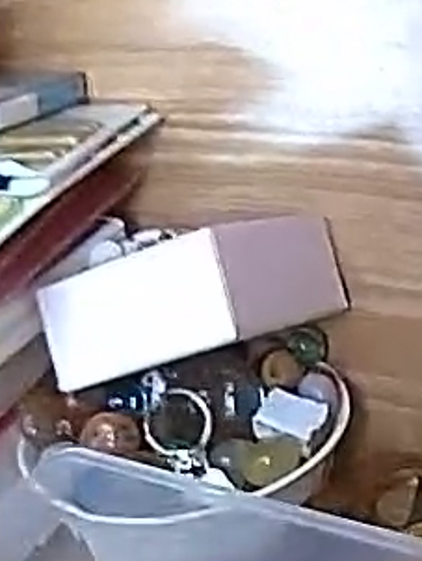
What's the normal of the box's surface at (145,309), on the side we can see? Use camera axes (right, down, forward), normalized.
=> (-0.54, 0.17, -0.83)
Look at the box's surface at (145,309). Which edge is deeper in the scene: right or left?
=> The left edge.
